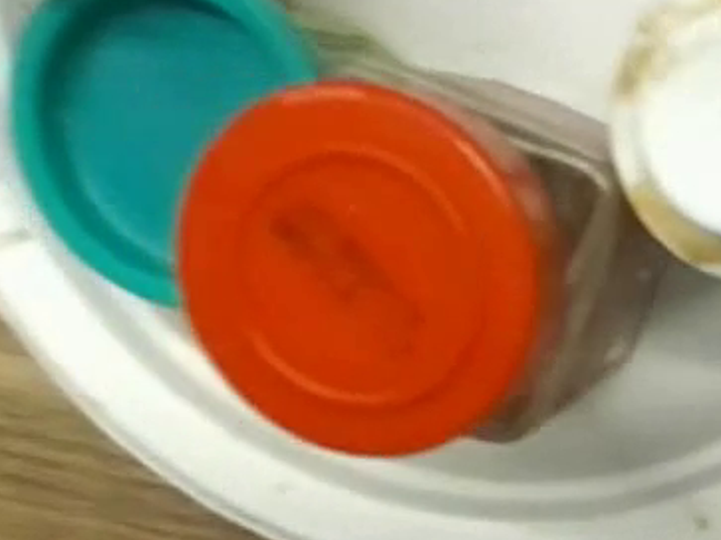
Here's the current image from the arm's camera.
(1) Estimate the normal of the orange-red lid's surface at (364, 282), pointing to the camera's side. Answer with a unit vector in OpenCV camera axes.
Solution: (-0.31, 0.12, -0.94)
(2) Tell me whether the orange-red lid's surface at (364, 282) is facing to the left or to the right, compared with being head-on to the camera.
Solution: To the left
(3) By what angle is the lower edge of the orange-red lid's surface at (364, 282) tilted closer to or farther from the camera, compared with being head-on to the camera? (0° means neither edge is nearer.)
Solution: 8° farther from the camera
